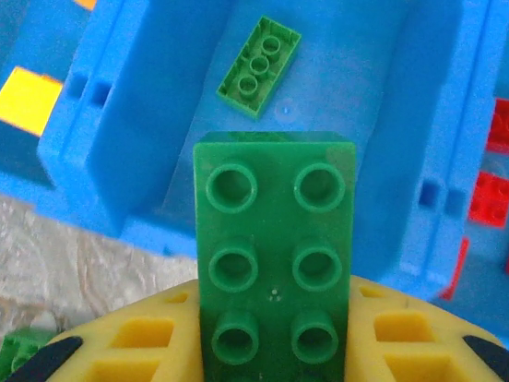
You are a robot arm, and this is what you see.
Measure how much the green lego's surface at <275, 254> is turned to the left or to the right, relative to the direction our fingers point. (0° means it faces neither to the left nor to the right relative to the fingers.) 0°
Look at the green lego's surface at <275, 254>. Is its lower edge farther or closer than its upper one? farther
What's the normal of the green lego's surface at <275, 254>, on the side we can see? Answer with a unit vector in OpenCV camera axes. x=-0.03, y=0.20, z=-0.98
